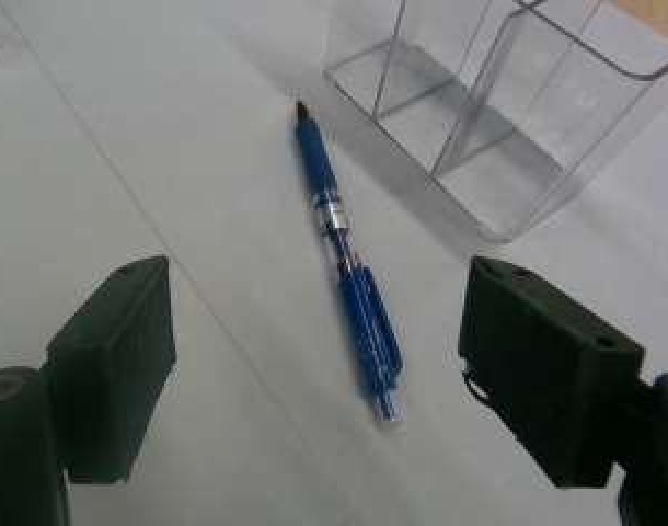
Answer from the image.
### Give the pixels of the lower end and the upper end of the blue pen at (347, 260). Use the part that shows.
(399, 420) and (296, 105)

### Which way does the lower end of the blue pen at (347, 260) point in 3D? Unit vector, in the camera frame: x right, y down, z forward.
(0.27, 0.87, -0.41)

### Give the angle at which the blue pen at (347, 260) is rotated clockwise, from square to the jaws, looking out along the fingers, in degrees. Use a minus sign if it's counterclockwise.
-18

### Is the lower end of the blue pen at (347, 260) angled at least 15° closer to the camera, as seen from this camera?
Yep.

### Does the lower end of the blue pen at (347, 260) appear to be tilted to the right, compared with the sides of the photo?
Yep.

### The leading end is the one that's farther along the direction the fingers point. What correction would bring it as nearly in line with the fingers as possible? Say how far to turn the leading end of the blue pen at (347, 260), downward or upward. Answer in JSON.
{"turn": "down", "degrees": 45}

